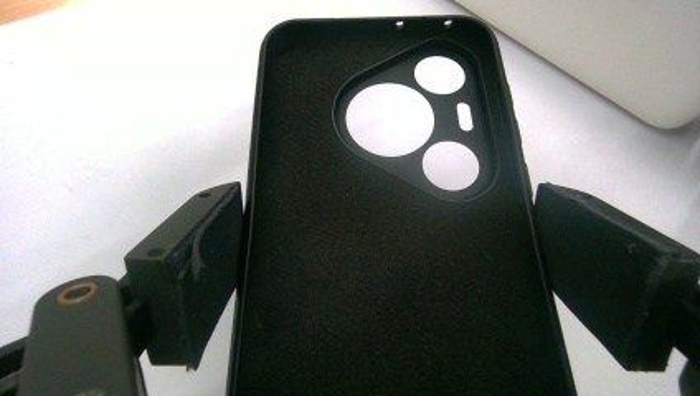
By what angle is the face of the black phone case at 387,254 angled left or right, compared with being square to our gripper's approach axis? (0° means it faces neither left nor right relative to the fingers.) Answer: 1° left.
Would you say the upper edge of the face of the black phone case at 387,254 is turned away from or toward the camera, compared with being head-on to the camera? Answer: Away from the camera.
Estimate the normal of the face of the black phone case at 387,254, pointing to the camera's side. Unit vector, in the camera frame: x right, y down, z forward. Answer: (-0.02, -0.38, -0.92)
